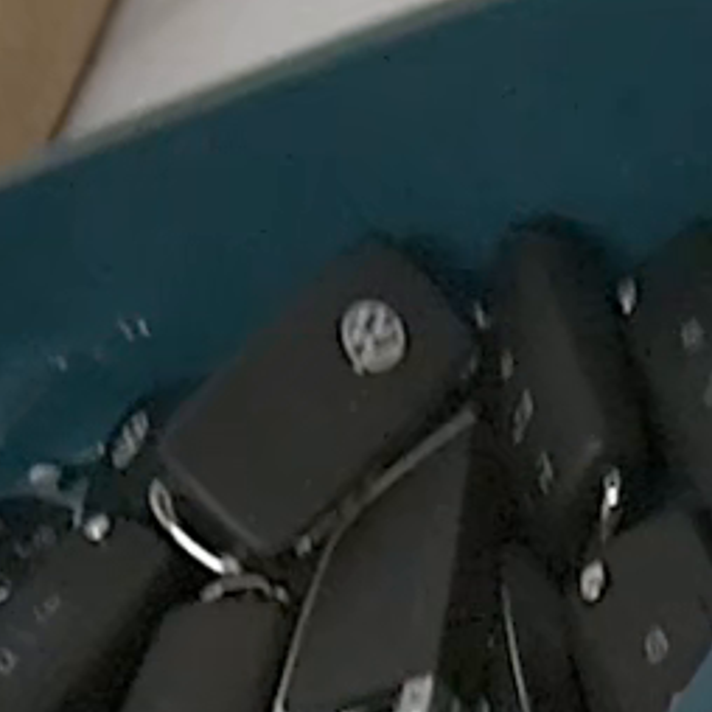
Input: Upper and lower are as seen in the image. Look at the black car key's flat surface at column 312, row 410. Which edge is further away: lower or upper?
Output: the upper edge
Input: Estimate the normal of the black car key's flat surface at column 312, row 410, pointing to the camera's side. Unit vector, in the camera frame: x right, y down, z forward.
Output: (-0.35, -0.43, -0.83)
